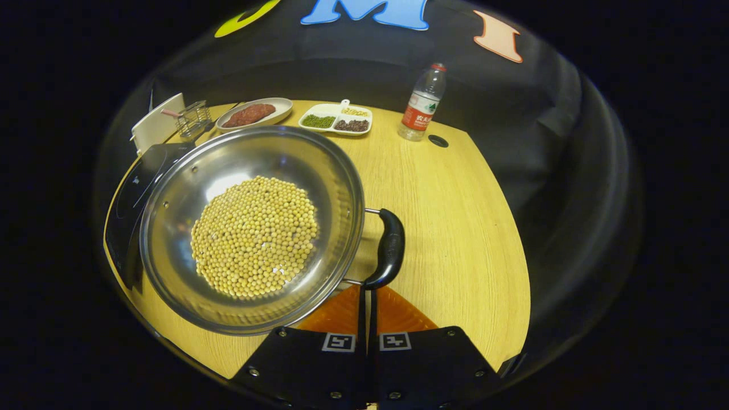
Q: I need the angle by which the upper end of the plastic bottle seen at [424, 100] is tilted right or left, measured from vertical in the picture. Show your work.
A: Ends: upper [439, 63]; lower [407, 139]
Result: 23° right
